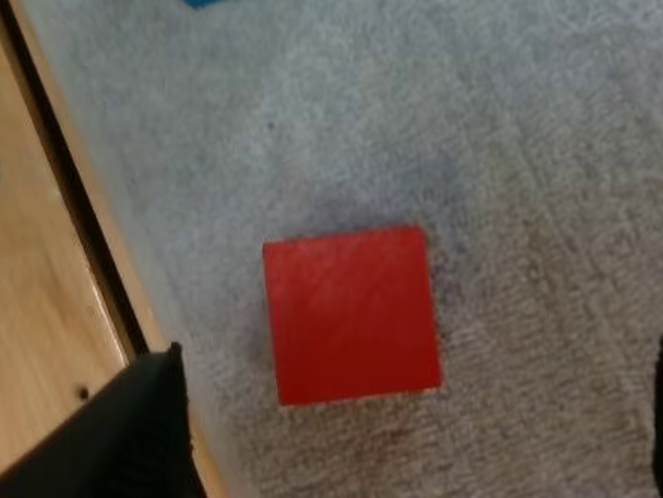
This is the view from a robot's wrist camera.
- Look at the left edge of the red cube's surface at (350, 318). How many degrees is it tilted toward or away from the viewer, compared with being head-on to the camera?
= 3 deg away from the viewer.
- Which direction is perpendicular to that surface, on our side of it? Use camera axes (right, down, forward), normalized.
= (-0.07, 0.00, -1.00)
